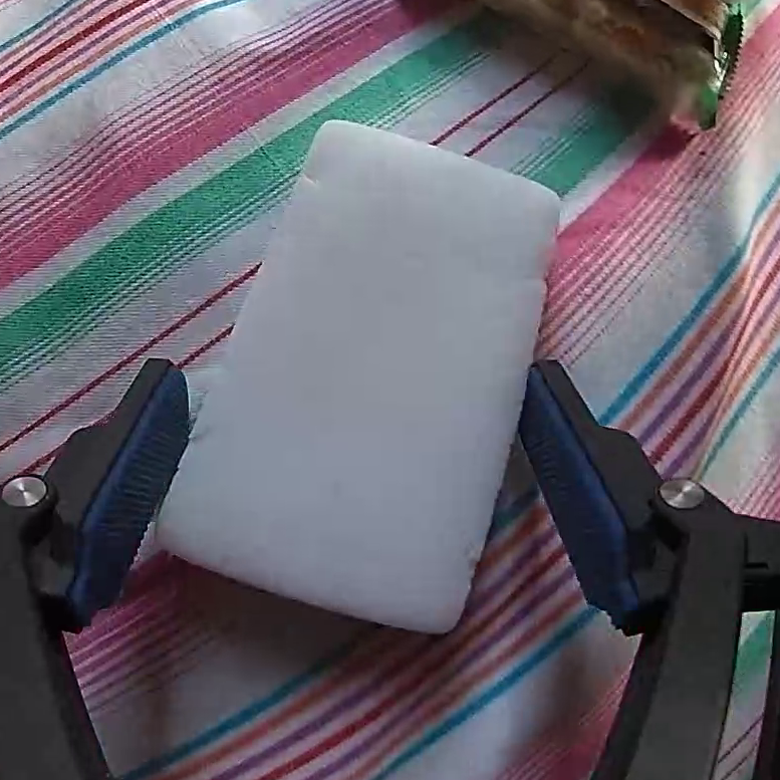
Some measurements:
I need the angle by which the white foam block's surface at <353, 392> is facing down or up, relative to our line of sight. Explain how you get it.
Normal (right, down, forward): [0.10, -0.17, -0.98]
Result: up by 10°

